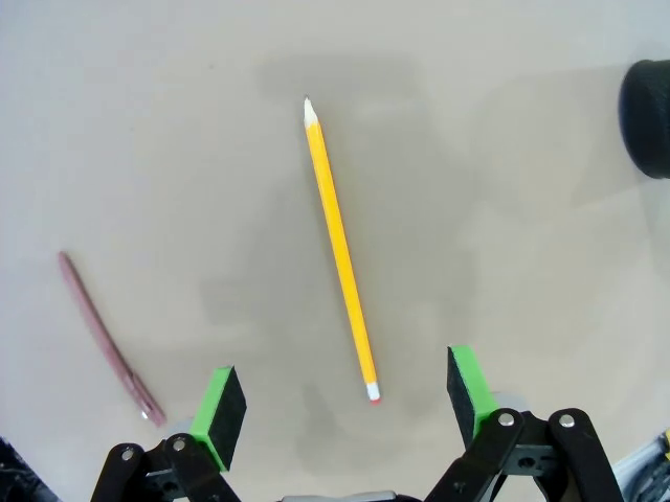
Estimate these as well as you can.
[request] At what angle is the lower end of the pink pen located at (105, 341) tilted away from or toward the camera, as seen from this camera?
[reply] Away from the camera by 13 degrees
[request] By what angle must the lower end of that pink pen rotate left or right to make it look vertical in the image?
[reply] Turn it left by 31 degrees
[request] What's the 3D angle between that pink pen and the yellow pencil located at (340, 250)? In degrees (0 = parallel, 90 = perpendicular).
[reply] 8 degrees
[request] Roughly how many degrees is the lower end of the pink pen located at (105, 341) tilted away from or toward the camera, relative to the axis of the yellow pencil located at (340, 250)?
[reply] Toward the camera by 6 degrees
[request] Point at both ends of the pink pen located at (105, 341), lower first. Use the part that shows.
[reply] (161, 425) and (59, 252)
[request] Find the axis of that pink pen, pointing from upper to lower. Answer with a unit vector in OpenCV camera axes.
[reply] x=0.35, y=0.90, z=0.27
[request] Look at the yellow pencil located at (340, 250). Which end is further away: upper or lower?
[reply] The lower end
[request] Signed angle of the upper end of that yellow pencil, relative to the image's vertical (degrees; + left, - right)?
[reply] 13
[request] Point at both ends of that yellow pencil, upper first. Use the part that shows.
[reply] (304, 98) and (375, 402)
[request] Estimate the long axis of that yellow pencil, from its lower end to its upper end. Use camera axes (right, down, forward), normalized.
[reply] x=-0.22, y=-0.93, z=-0.29
